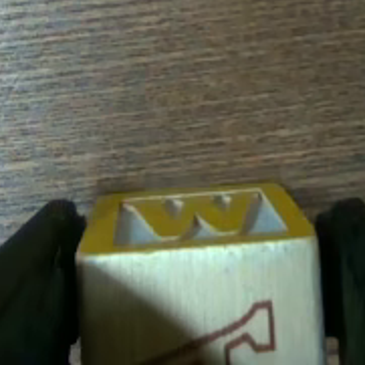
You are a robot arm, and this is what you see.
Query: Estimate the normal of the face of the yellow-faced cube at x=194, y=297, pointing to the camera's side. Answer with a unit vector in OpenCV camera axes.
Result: x=0.00, y=0.15, z=-0.99
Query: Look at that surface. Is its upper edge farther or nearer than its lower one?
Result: Nearer
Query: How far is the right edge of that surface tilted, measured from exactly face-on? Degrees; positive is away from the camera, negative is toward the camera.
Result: 1
